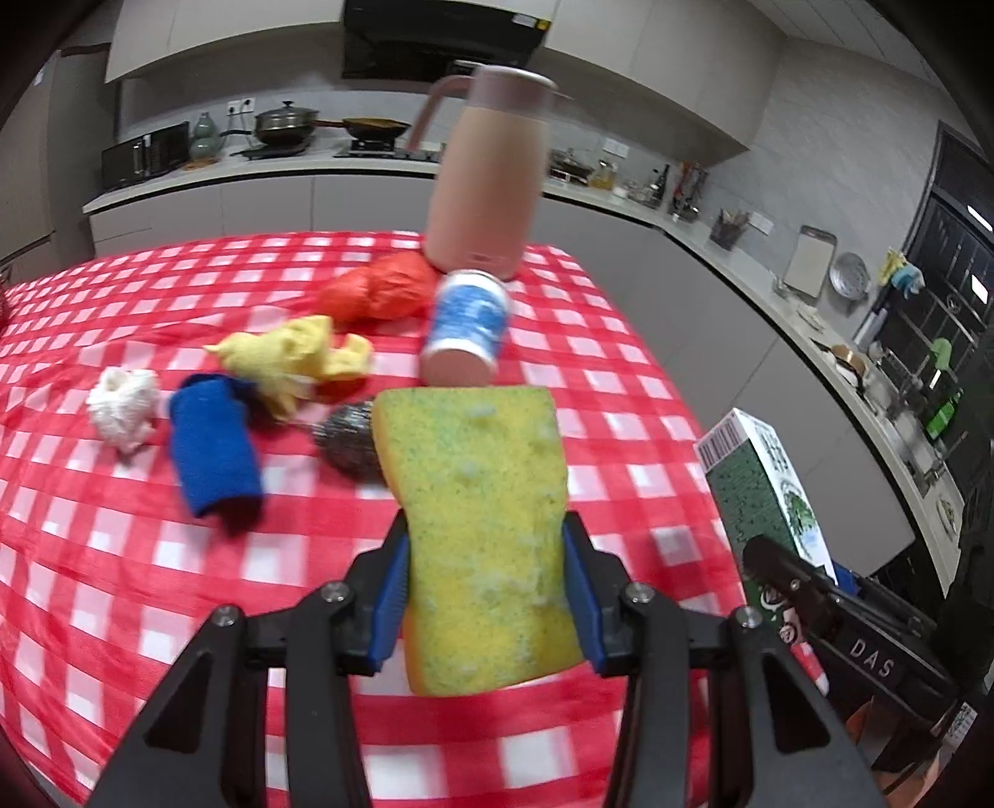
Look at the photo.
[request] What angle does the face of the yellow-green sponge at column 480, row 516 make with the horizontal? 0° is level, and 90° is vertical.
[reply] 17 deg.
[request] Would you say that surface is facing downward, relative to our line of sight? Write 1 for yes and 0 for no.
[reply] 0
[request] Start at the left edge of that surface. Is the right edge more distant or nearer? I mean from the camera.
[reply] More distant.
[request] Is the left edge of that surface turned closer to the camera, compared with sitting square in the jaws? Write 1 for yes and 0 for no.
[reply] 1
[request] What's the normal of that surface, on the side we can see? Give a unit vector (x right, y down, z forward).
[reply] x=0.27, y=-0.48, z=-0.84
